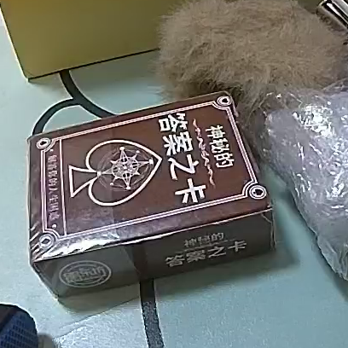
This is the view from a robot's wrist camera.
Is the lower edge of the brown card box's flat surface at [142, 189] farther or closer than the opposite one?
closer
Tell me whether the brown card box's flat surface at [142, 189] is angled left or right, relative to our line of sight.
left
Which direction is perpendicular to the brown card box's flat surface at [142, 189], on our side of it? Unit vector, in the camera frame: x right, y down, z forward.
[-0.14, -0.59, -0.79]
